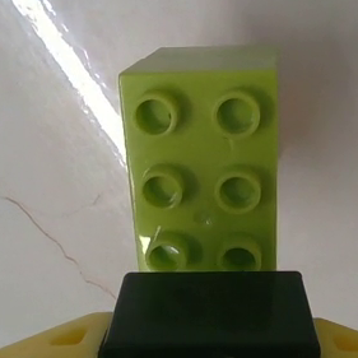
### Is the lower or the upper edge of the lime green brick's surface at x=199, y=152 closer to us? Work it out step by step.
Normal (right, down, forward): [-0.14, 0.27, -0.95]
Result: upper

